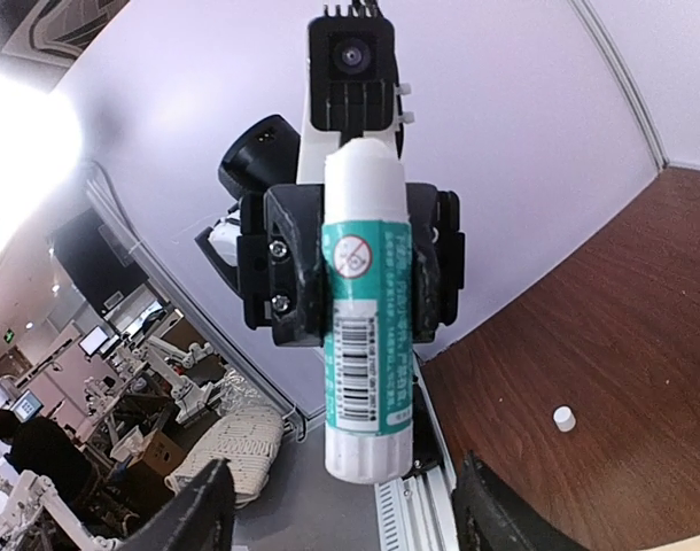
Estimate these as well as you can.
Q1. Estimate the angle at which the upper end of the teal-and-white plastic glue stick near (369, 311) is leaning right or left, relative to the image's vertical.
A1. Left by 1°

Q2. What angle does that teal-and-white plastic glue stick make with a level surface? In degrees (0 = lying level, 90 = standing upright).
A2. 49°

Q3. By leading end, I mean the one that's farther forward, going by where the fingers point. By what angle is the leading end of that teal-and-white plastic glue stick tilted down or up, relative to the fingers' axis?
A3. Up by 65°

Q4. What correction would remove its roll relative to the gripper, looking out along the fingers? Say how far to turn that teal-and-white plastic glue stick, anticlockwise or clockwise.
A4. 0°

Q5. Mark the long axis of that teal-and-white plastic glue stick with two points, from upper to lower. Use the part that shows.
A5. (364, 138) and (369, 483)

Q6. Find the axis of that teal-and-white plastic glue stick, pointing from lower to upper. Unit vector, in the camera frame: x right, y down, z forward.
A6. x=-0.02, y=-1.00, z=0.01

